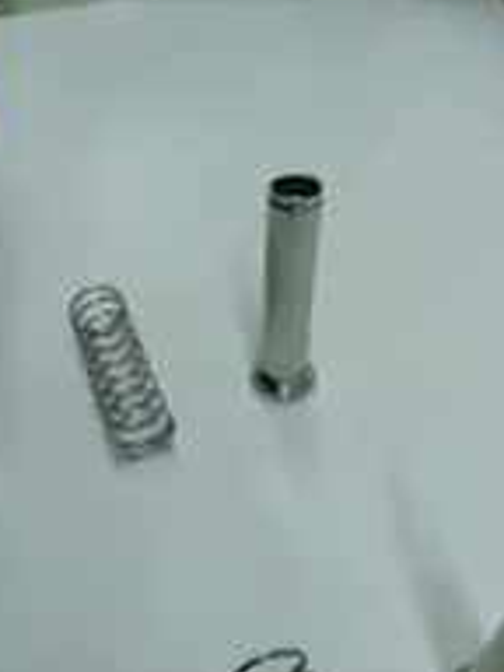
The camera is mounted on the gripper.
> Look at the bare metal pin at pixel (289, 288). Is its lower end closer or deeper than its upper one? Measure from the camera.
deeper
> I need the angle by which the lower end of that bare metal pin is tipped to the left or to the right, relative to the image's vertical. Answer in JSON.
{"direction": "left", "degrees": 4}
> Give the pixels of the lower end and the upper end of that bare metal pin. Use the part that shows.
(281, 401) and (298, 175)
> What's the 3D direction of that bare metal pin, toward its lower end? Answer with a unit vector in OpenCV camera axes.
[-0.02, 0.73, 0.69]
